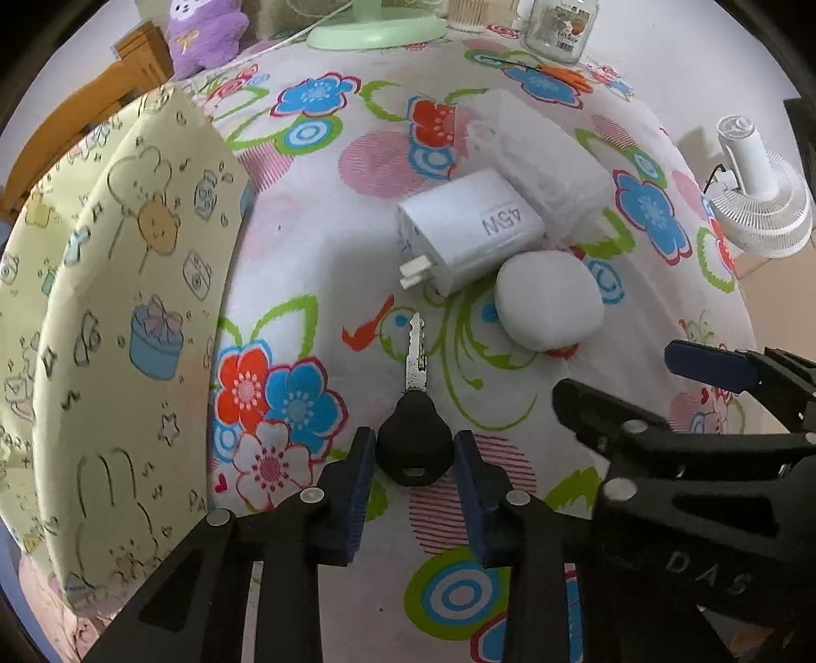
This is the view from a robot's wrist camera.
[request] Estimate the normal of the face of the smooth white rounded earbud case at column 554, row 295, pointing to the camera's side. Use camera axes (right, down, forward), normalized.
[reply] (0.02, -0.26, -0.97)
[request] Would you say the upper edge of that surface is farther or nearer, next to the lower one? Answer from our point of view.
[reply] Farther
